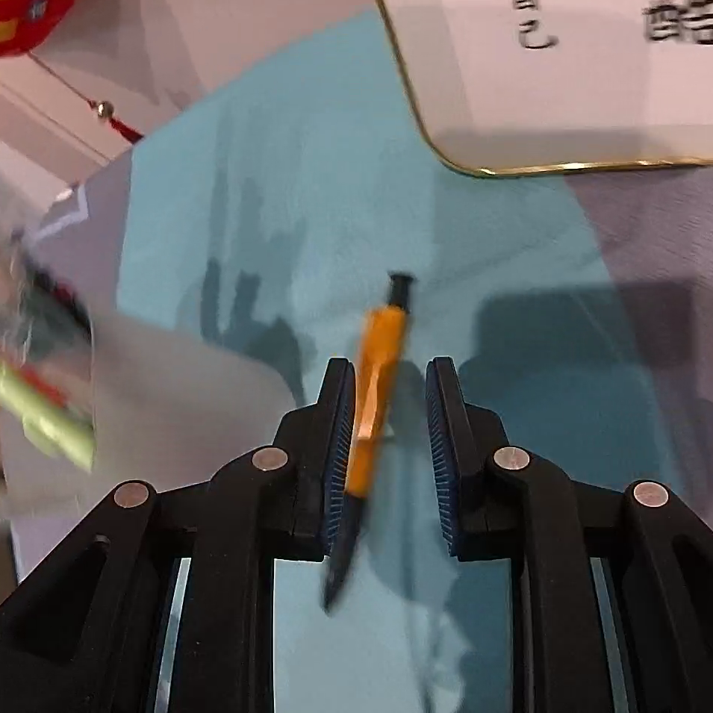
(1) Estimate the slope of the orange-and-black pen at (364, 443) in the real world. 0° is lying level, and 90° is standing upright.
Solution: 3°
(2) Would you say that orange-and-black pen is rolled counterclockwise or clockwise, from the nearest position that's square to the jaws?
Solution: Clockwise
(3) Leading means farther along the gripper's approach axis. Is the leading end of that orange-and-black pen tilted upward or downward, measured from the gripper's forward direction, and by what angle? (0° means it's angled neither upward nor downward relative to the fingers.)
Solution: Upward by 60°
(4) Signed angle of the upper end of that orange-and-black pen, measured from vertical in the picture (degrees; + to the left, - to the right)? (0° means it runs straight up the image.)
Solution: -10
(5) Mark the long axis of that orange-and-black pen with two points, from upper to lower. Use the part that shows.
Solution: (395, 272) and (333, 610)
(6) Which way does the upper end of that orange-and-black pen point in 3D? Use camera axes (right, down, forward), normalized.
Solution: [0.19, -0.98, 0.03]
